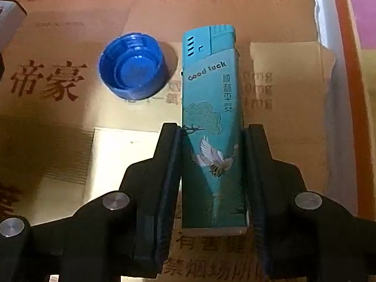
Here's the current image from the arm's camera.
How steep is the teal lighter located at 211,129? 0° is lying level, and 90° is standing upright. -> 3 degrees.
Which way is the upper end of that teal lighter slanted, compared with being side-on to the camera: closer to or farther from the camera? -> Farther from the camera.
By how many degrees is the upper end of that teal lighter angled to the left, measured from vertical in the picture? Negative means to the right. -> 2
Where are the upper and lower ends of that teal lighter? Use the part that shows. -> 208,25 and 215,233
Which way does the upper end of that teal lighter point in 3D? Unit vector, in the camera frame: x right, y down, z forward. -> [0.00, -0.94, 0.33]
